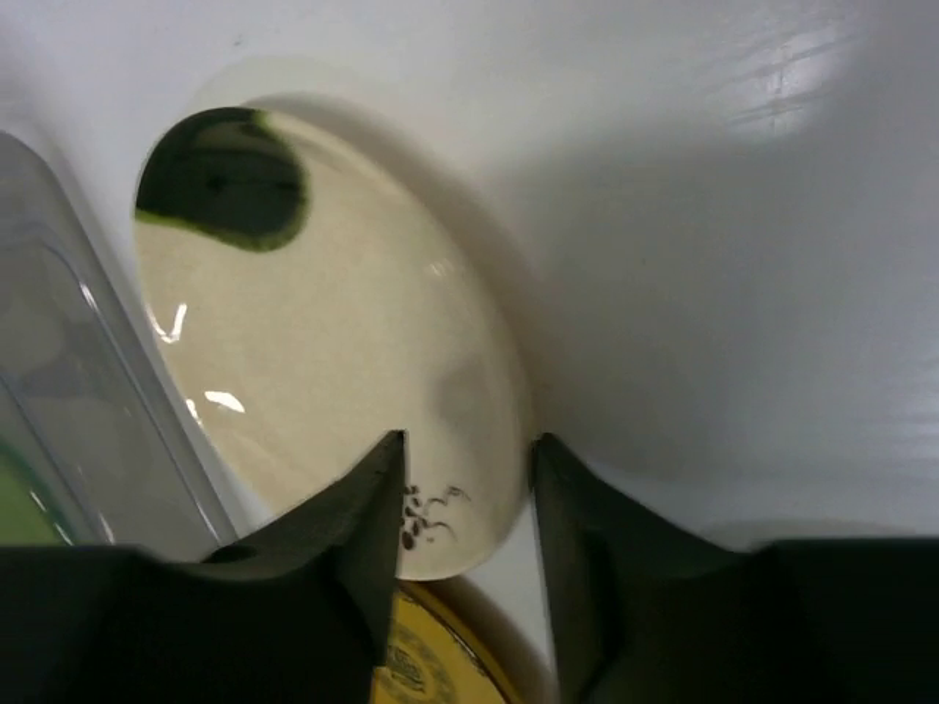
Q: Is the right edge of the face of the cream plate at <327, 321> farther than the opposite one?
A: No
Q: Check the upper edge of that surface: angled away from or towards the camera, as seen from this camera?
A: Towards
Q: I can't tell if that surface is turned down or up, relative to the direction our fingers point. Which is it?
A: Up
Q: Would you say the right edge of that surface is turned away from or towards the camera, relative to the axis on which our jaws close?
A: Towards
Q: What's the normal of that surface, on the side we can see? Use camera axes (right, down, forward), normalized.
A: x=-0.49, y=0.41, z=-0.77
